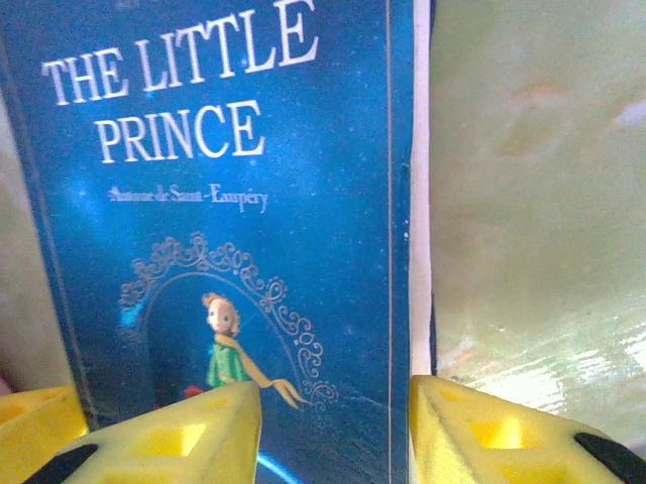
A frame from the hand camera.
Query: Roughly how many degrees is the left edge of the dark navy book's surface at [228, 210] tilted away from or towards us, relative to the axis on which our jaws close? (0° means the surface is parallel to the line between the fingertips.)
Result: 23° away from us
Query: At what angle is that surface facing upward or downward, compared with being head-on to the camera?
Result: 12° downward
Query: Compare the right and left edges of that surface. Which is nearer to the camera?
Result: The right edge
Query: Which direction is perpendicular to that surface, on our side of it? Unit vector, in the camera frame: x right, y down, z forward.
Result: [-0.41, 0.23, -0.88]
